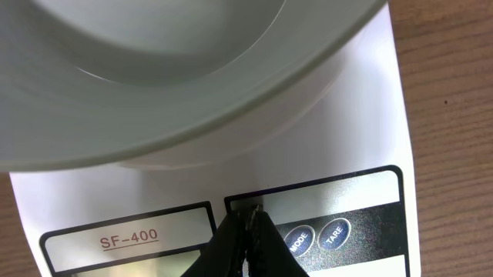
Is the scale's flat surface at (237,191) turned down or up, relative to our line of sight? down
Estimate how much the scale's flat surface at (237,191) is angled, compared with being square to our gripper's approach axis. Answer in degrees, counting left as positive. -1
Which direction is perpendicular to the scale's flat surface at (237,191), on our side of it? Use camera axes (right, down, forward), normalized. x=0.01, y=0.15, z=-0.99
